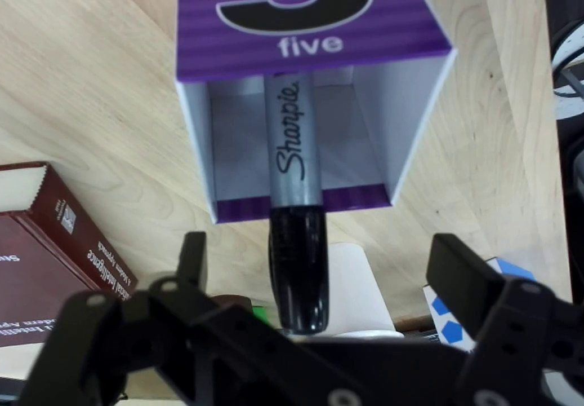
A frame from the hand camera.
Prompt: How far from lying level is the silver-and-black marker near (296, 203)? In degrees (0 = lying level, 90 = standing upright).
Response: 63°

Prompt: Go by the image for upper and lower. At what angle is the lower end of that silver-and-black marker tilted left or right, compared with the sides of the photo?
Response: right by 3°

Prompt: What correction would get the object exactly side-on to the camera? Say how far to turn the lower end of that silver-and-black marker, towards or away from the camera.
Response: turn it away from the camera by 7°

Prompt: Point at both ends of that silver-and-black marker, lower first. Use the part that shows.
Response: (303, 334) and (290, 73)

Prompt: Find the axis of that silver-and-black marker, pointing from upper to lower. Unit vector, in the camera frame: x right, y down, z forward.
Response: (0.05, 0.99, -0.12)

